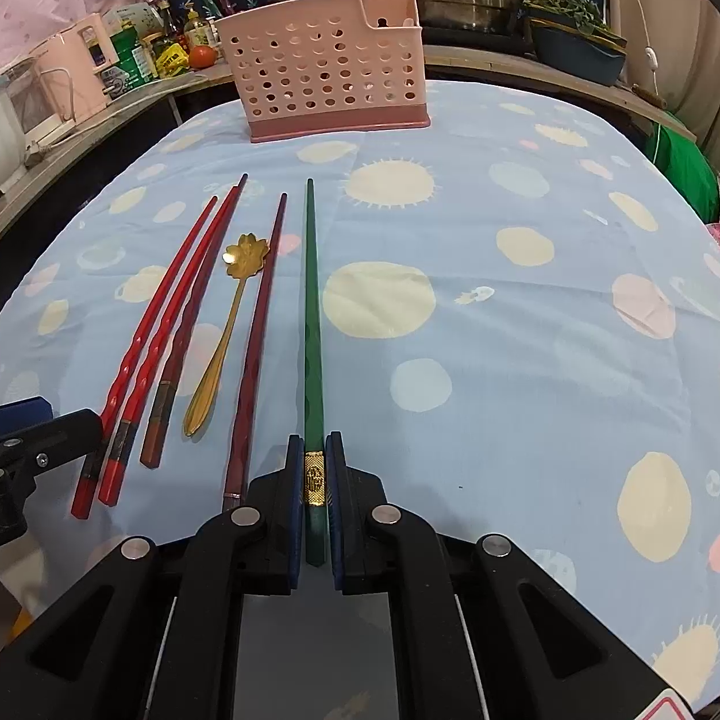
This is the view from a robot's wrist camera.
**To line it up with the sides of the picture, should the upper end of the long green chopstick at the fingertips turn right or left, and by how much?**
turn it 1° right

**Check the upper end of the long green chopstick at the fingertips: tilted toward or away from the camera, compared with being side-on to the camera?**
away

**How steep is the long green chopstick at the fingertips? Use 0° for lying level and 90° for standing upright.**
3°

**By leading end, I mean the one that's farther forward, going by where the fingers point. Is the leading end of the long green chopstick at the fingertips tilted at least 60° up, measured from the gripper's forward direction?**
no

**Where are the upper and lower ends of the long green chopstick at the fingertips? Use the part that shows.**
<309, 178> and <316, 566>

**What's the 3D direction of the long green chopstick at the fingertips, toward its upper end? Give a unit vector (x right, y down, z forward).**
(-0.09, -0.80, 0.59)

